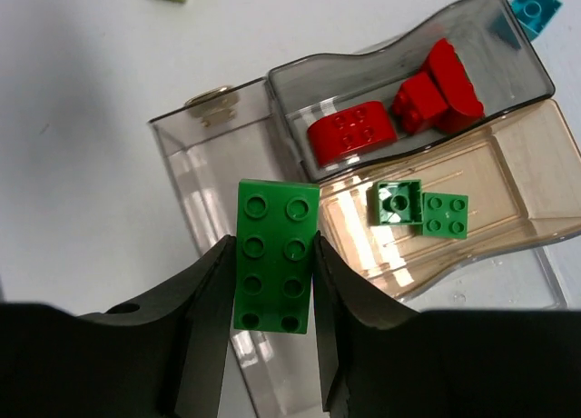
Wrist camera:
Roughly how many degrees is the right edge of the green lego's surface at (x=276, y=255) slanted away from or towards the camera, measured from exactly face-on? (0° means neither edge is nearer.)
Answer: 3 deg towards.
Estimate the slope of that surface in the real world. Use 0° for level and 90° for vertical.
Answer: 10 deg.
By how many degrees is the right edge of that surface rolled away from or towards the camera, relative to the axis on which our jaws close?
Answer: 0 deg.
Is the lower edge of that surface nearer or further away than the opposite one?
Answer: Further away.
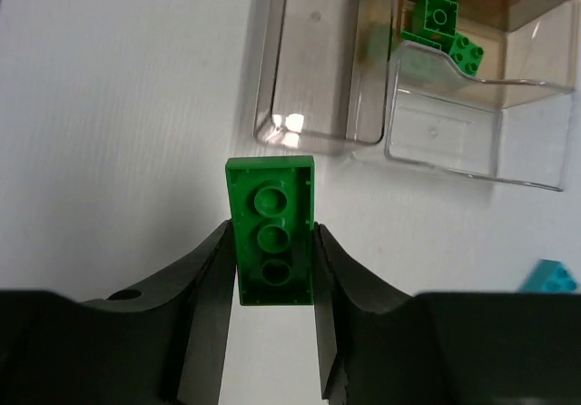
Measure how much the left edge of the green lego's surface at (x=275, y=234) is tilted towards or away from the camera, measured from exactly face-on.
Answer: 2 deg towards.
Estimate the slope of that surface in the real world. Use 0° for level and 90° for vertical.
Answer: 25 deg.
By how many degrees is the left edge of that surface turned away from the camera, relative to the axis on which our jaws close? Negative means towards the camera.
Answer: -4
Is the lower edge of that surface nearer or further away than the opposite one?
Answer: Further away.
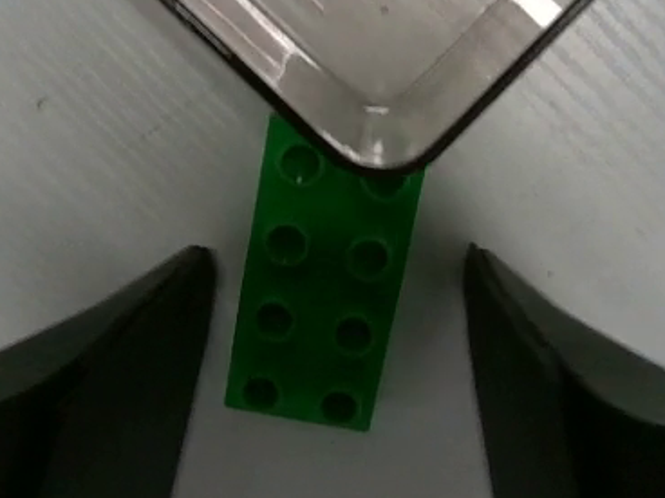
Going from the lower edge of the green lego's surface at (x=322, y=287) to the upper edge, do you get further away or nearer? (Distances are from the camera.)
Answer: Nearer.
